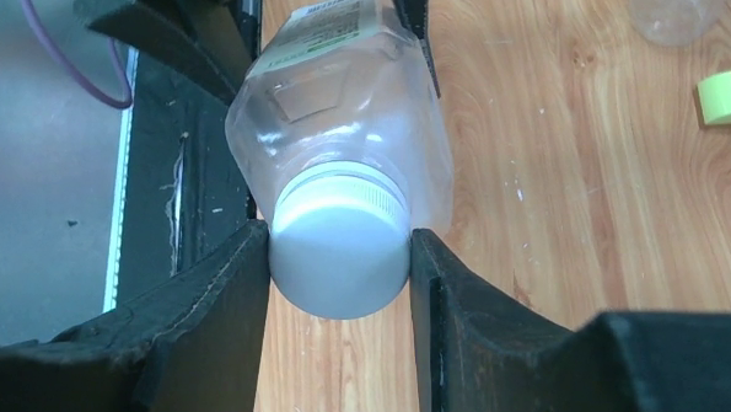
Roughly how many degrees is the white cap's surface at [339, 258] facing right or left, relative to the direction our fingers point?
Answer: right by 2 degrees
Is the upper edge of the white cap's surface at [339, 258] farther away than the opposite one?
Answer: no
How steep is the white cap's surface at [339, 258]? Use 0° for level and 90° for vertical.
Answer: 45 degrees
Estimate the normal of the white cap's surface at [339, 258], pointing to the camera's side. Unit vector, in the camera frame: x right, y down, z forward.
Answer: [0.03, 0.49, -0.87]
